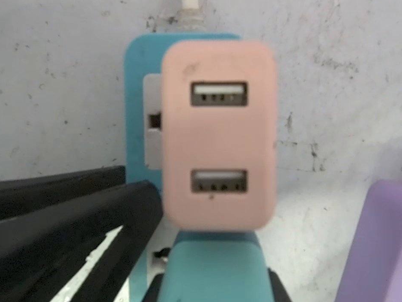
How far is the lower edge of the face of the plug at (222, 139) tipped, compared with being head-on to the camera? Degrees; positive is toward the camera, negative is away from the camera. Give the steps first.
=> Normal (right, down, forward): [-0.06, 0.18, -0.98]
Result: -8
